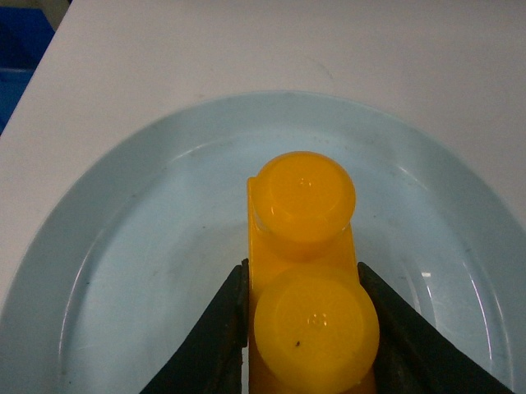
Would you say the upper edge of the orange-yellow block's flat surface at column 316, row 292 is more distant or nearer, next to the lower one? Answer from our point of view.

more distant

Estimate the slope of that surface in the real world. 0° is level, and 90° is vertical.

6 deg

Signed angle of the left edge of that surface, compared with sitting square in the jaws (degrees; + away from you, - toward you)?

1

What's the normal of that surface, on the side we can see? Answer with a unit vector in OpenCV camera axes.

x=-0.05, y=-0.43, z=-0.90

